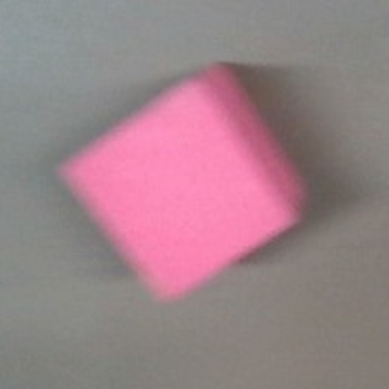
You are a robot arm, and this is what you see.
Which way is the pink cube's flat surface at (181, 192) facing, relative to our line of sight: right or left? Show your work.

Normal (right, down, forward): (-0.20, 0.21, -0.96)
Result: Left.

